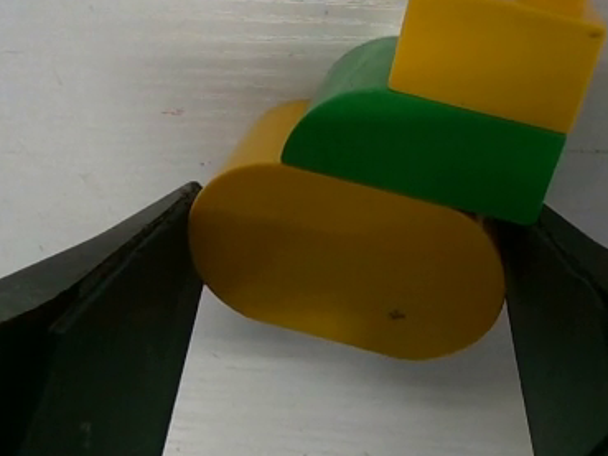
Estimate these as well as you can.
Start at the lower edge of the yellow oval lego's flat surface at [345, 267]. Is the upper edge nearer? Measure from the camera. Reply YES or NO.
YES
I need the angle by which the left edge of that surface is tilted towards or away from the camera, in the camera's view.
away from the camera by 13°
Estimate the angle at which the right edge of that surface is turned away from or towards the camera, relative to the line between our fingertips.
towards the camera by 8°
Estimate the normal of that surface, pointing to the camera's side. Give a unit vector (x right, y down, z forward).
x=-0.24, y=0.53, z=-0.81
